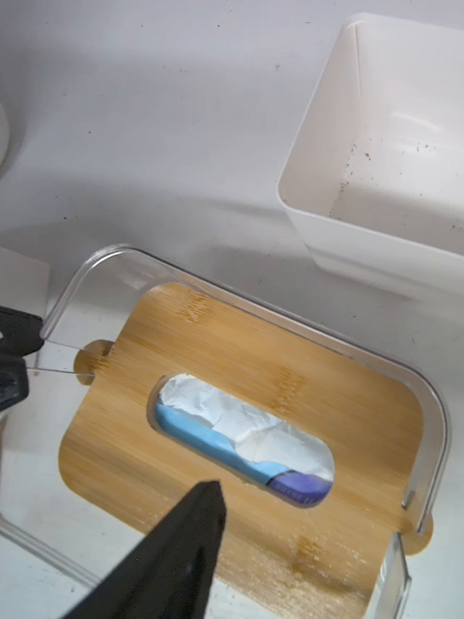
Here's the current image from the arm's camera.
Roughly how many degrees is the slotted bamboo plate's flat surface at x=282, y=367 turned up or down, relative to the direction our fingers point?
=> 44° up
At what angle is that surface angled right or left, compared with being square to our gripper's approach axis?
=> 6° left
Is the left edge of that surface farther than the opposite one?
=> Yes
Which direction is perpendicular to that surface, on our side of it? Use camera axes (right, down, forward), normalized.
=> x=-0.36, y=-0.27, z=-0.89
